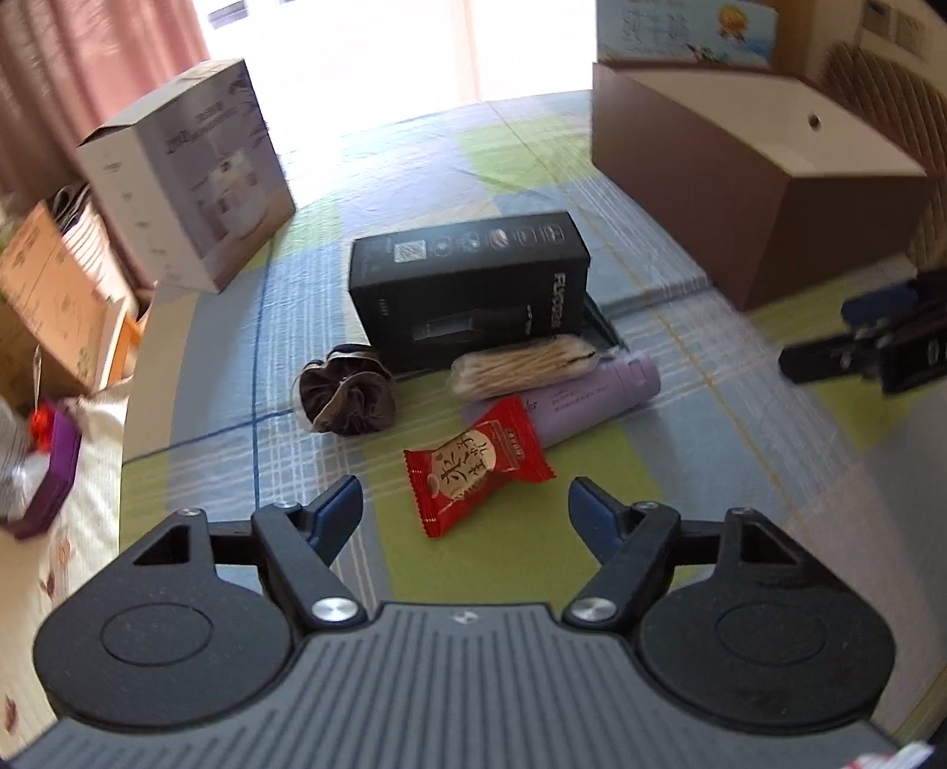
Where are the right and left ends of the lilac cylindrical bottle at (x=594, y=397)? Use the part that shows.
(x=655, y=366) and (x=531, y=426)
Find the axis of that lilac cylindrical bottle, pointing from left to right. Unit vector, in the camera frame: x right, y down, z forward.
[0.91, -0.41, -0.04]
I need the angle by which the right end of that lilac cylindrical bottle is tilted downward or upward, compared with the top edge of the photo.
26° up.
